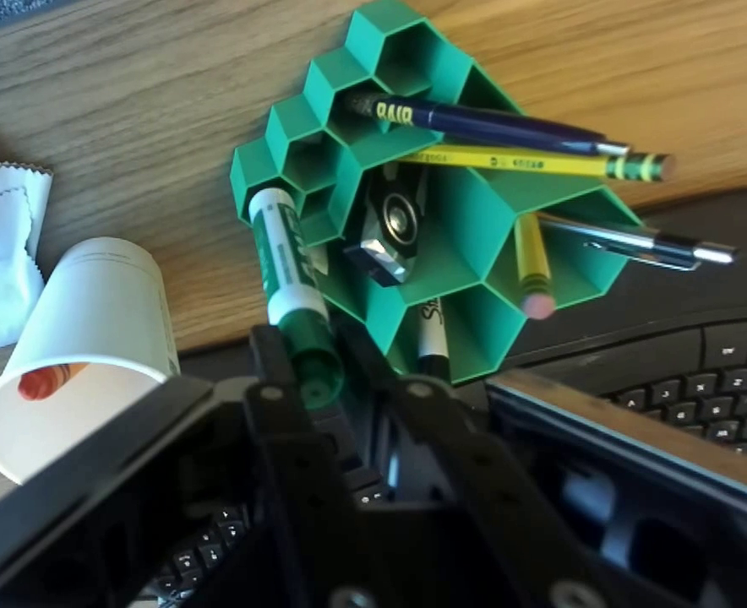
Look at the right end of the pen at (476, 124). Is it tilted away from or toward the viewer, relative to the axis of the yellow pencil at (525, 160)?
Away from the viewer.
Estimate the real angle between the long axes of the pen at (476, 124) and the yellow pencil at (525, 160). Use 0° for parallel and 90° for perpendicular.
13 degrees.
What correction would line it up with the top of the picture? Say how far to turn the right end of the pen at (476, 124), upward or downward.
Turn it 11 degrees upward.
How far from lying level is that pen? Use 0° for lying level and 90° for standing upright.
58 degrees.
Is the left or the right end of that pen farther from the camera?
The left end.
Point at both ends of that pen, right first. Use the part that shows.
(627, 153) and (344, 98)
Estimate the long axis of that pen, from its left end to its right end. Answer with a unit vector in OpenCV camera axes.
x=0.72, y=0.39, z=-0.57
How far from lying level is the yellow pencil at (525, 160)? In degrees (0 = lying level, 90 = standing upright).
60 degrees.
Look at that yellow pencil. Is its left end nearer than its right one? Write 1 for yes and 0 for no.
0
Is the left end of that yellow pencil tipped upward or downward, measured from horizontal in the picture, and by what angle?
4 degrees upward.
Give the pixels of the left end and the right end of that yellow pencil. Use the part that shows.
(399, 152) and (674, 170)
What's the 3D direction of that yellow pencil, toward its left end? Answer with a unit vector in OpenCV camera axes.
x=-0.63, y=-0.26, z=0.73
